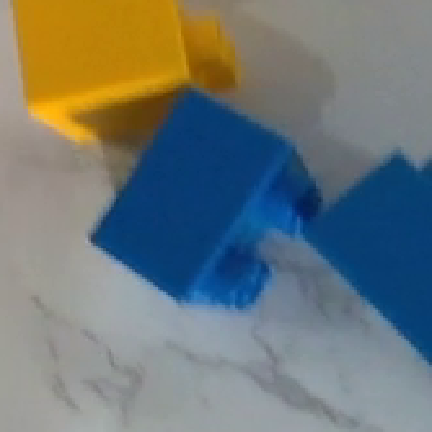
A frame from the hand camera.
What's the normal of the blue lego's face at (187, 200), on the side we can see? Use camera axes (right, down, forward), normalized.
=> (-0.15, -0.12, -0.98)
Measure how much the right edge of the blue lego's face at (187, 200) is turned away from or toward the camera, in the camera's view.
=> 10° toward.
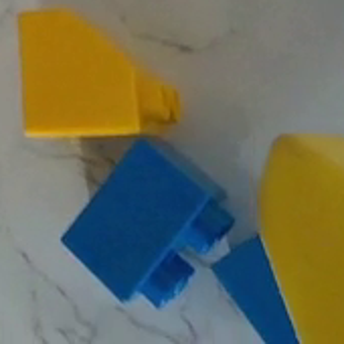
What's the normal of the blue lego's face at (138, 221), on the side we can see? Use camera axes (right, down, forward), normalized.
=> (-0.17, 0.00, -0.99)
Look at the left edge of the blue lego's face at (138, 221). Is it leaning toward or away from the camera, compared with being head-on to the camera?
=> Away.
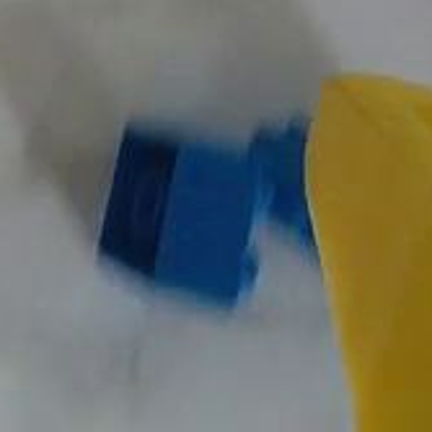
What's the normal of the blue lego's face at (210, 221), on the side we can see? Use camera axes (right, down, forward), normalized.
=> (0.43, 0.11, -0.89)
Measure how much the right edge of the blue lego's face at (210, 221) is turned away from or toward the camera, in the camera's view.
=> 26° away.
